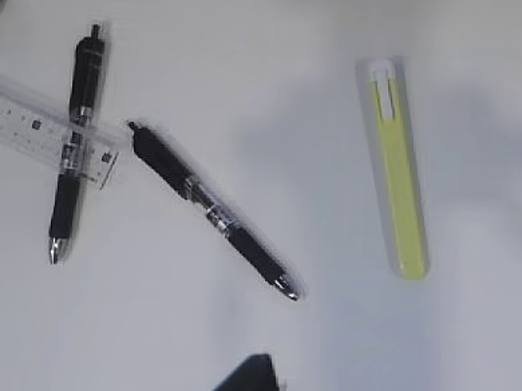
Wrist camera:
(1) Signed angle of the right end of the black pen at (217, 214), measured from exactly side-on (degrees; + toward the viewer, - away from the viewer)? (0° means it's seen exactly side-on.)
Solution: 21
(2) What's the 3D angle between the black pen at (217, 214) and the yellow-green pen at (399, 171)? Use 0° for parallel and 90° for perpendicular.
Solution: 38°.
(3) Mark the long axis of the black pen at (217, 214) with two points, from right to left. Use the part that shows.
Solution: (300, 296) and (126, 124)
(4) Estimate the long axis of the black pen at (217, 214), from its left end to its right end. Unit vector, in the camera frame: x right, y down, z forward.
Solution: x=0.66, y=0.67, z=-0.33
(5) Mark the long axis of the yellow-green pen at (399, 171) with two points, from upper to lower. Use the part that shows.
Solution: (381, 59) and (416, 279)
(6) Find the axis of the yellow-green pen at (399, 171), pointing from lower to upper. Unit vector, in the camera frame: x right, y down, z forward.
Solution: x=-0.13, y=-0.98, z=0.14
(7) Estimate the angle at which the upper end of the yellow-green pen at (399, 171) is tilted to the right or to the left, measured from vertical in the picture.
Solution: 9° left.
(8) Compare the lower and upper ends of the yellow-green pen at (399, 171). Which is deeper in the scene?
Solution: Upper.
